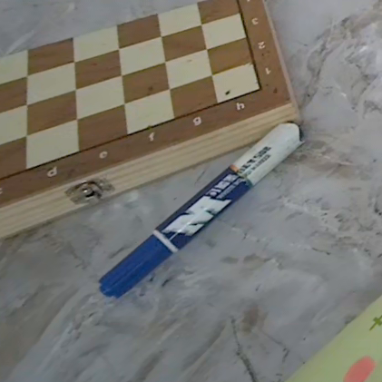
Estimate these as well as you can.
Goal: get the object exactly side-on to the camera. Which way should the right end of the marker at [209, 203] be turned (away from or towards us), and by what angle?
Turn it 2° towards us.
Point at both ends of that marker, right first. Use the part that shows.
[298, 127] and [103, 294]
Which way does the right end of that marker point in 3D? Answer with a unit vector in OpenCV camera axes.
x=0.74, y=-0.67, z=0.03
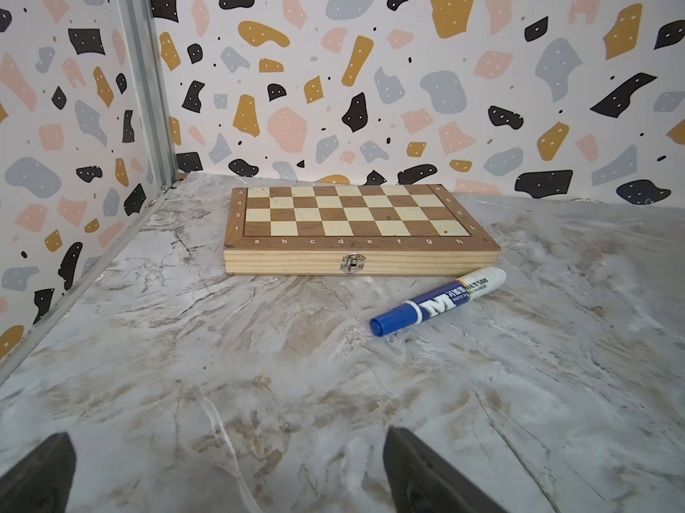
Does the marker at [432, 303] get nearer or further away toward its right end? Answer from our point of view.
Further away.
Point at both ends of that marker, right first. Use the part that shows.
[505, 271] and [371, 329]
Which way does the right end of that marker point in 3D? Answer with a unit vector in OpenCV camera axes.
x=0.81, y=-0.30, z=0.50
